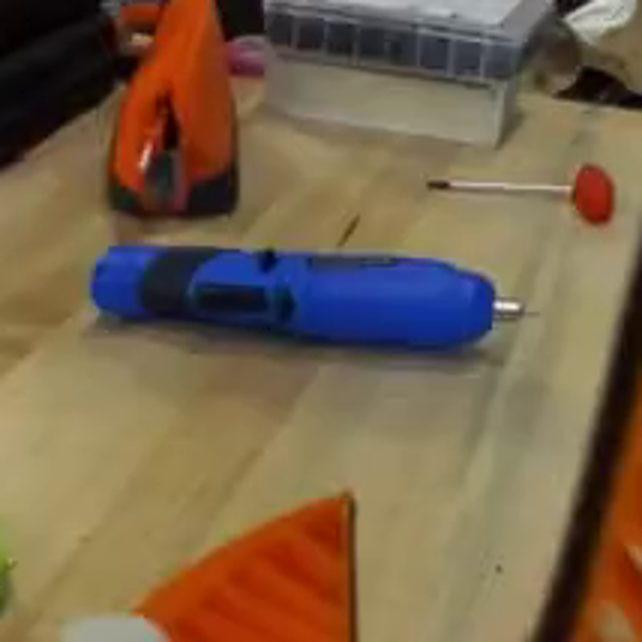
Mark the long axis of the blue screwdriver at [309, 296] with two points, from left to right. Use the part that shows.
[91, 276] and [522, 317]
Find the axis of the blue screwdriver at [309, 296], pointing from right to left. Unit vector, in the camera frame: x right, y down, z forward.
(-0.99, -0.09, 0.12)
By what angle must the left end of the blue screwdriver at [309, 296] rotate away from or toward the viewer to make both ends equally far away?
Turn it toward the viewer by 8°.
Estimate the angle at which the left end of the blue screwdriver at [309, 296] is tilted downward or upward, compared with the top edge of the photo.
Upward by 5°.
